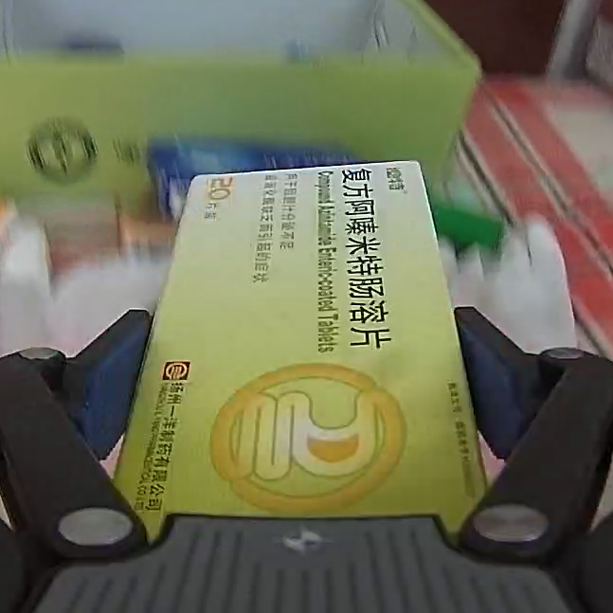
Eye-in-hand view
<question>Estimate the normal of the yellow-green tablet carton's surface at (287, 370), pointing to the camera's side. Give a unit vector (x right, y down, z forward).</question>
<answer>x=-0.06, y=-0.71, z=-0.70</answer>
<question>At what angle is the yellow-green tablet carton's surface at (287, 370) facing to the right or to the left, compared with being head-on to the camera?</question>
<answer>Left by 5 degrees.</answer>
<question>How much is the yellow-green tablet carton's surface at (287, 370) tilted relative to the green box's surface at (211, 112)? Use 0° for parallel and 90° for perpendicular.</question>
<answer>85 degrees.</answer>
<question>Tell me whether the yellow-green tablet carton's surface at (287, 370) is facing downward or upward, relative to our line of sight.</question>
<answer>Up.</answer>
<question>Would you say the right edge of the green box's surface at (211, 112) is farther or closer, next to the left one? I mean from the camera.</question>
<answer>Farther.</answer>
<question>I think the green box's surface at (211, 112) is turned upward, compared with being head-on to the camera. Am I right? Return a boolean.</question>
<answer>False</answer>
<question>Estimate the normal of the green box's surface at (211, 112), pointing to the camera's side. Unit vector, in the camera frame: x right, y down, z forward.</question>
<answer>x=0.26, y=0.74, z=-0.63</answer>
